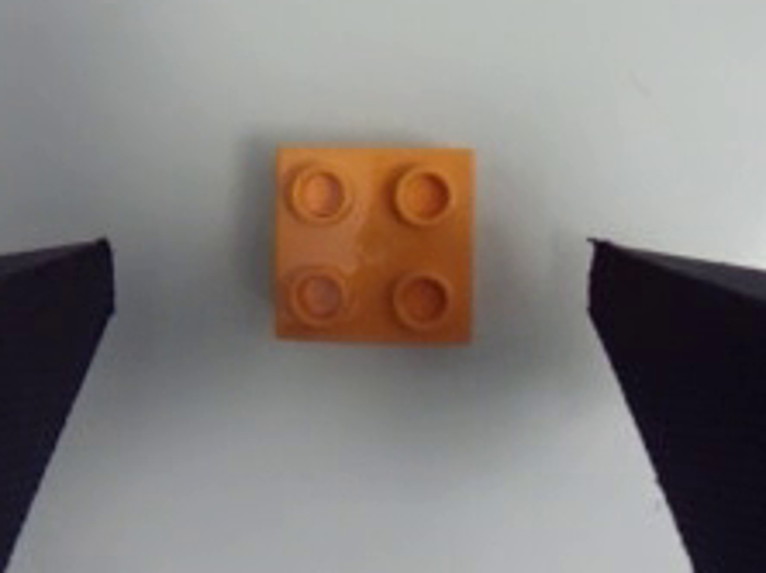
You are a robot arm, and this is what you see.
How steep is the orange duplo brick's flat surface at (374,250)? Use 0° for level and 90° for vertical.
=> 1 degree
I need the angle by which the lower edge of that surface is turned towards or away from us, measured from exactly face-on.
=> 3 degrees away from us
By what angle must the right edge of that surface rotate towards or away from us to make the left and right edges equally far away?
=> turn it 5 degrees away from us
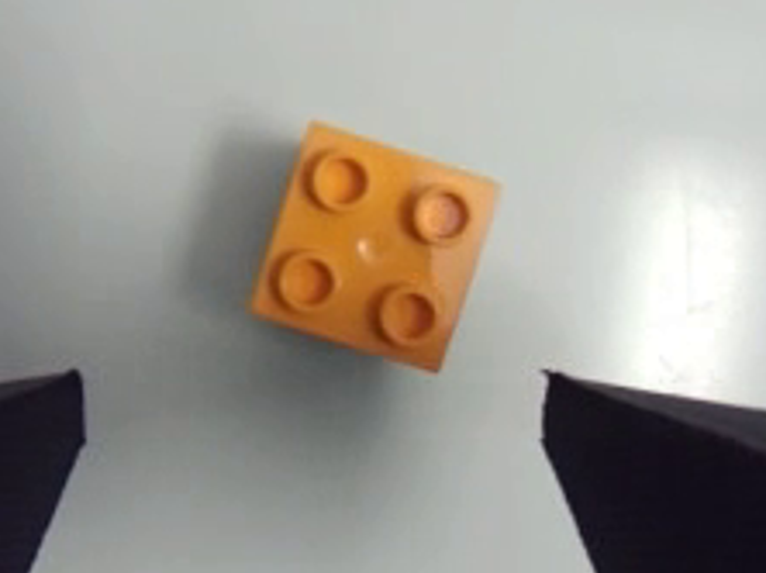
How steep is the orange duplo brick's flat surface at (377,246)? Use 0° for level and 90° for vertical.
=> 1 degree
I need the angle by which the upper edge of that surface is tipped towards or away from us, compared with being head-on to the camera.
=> 2 degrees towards us
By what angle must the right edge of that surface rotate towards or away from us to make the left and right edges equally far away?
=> turn it 2 degrees towards us
